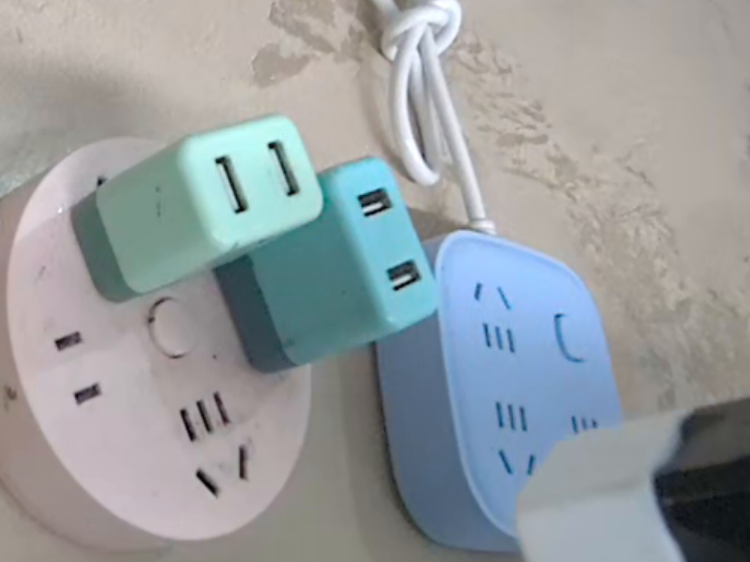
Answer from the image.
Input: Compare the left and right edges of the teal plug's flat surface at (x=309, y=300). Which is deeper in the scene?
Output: the left edge
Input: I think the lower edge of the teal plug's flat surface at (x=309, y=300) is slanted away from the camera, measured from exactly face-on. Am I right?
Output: yes
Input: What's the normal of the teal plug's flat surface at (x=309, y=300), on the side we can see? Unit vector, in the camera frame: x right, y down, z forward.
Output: (-0.48, 0.28, -0.83)
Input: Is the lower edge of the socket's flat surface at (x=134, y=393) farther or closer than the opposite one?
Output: closer
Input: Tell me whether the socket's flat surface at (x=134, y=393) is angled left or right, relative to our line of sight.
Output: right
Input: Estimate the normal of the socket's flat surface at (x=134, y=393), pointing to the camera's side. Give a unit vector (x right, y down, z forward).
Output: (0.76, -0.27, -0.59)
